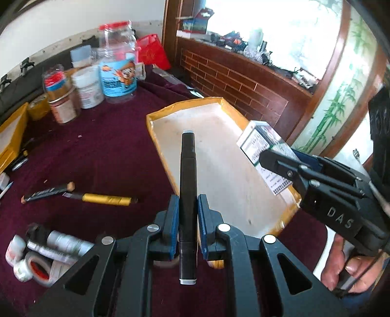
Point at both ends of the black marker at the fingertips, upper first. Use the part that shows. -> (187, 131) and (188, 285)
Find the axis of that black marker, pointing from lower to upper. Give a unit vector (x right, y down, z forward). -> (-0.03, -0.82, 0.57)
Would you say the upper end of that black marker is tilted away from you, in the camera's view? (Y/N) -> Y
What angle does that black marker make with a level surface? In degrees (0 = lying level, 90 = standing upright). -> 2 degrees
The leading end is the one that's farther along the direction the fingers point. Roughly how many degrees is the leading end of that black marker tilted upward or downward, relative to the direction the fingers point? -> 40 degrees up
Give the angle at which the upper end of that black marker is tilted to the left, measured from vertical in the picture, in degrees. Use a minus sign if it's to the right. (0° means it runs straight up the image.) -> 0
